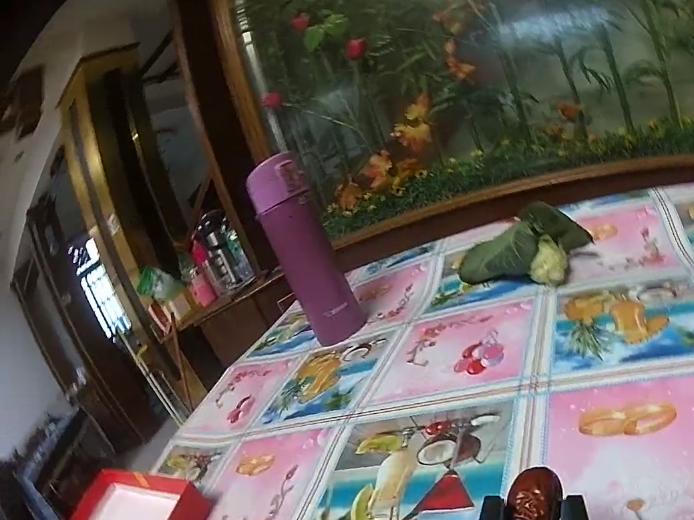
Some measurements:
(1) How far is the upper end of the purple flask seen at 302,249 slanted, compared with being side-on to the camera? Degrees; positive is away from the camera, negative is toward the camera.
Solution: -7
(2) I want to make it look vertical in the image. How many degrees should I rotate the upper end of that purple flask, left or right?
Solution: Turn it 24 degrees right
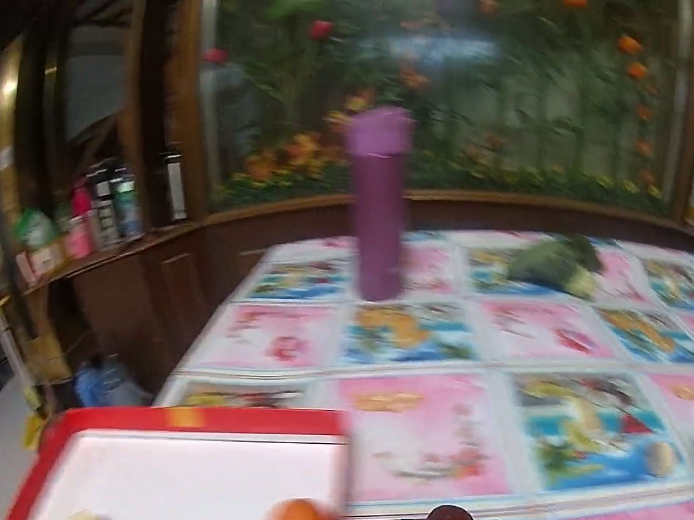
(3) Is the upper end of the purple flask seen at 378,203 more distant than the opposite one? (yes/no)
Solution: No
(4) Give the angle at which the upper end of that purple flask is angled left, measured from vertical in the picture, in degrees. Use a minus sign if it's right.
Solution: 1
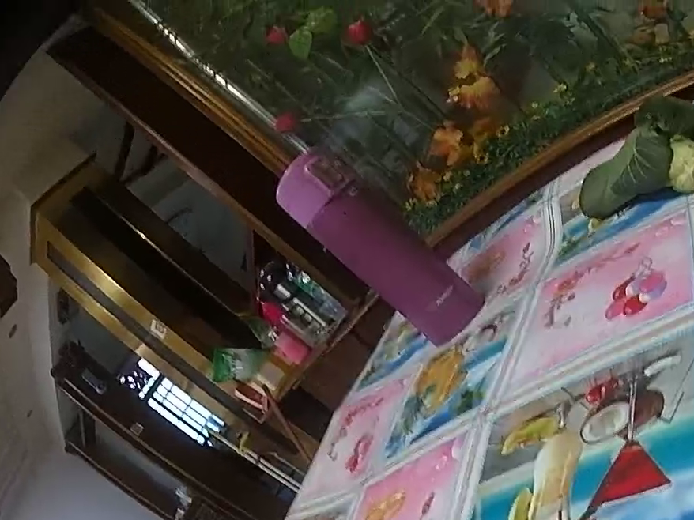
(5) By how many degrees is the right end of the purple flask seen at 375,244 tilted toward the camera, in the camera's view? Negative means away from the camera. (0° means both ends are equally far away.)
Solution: -4
